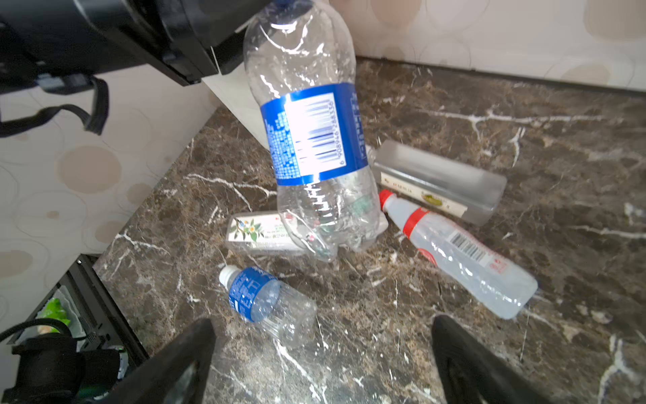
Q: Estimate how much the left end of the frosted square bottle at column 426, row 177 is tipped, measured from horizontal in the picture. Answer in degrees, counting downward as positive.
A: -23
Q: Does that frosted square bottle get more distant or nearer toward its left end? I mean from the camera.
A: more distant
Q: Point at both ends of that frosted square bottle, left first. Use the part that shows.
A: column 368, row 152 and column 496, row 207
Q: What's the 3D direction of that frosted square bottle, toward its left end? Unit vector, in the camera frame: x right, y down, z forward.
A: (-0.77, -0.44, 0.46)
